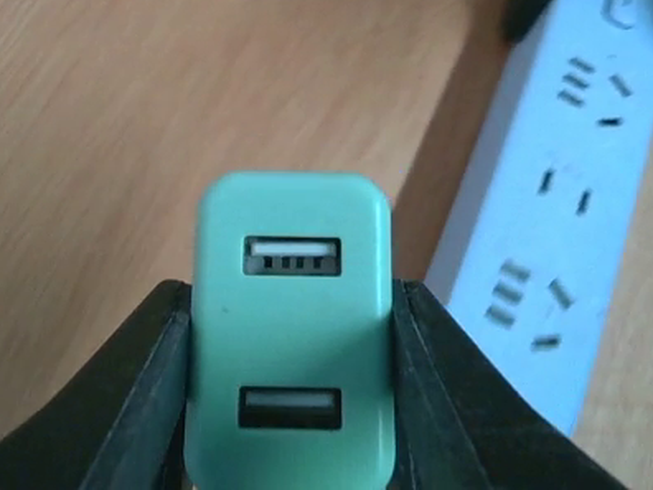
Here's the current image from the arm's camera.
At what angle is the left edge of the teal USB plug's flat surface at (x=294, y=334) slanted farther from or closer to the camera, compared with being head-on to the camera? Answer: 0 degrees
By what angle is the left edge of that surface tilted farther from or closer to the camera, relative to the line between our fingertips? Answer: 0 degrees
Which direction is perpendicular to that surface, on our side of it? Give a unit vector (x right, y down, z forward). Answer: [0.05, -0.04, -1.00]
